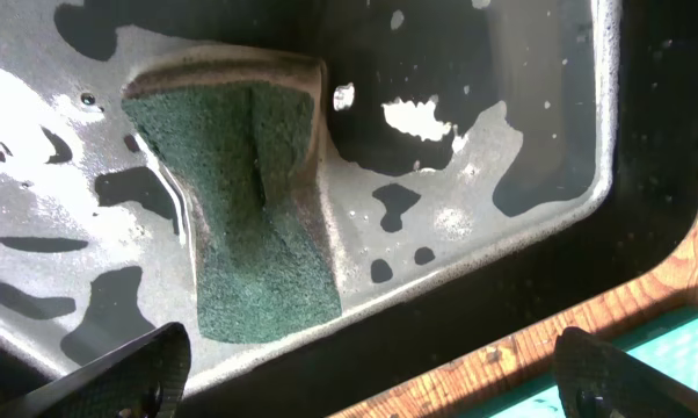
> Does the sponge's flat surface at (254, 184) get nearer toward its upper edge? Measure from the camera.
Yes
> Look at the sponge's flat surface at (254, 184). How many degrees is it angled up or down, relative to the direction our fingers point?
Down by 5°
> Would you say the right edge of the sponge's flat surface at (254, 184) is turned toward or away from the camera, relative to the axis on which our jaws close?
Away
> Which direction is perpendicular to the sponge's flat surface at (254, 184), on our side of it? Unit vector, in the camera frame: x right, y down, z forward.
[0.32, 0.48, -0.82]
